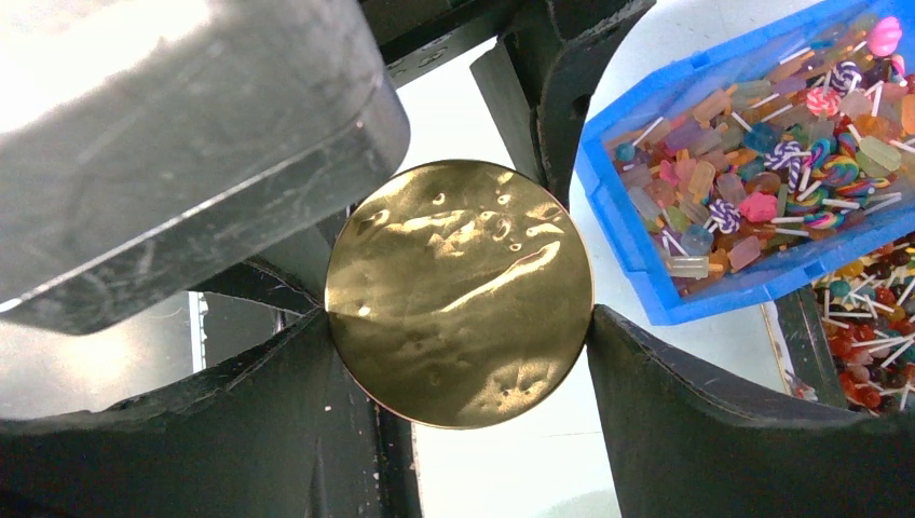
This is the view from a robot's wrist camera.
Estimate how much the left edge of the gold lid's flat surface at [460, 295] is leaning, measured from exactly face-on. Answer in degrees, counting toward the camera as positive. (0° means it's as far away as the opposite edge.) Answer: -4
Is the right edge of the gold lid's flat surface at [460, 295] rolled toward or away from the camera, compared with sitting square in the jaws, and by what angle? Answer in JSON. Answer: {"direction": "toward", "degrees": 3}
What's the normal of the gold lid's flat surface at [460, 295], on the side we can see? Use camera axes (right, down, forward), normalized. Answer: (-0.07, -0.09, -0.99)
